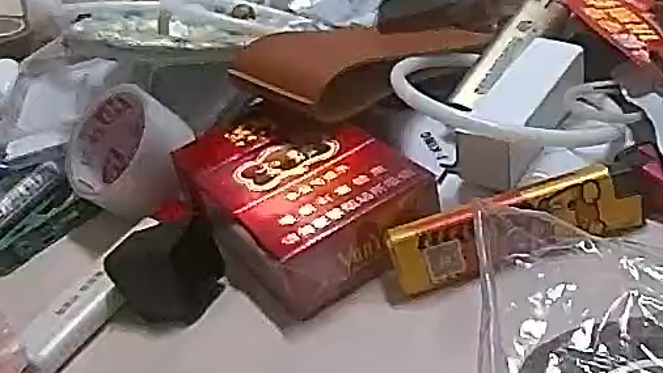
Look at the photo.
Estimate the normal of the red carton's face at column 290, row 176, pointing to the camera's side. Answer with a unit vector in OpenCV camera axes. x=-0.20, y=-0.82, z=-0.54
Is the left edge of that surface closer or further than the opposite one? Further.
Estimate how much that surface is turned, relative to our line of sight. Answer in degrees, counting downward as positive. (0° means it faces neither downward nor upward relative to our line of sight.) -58
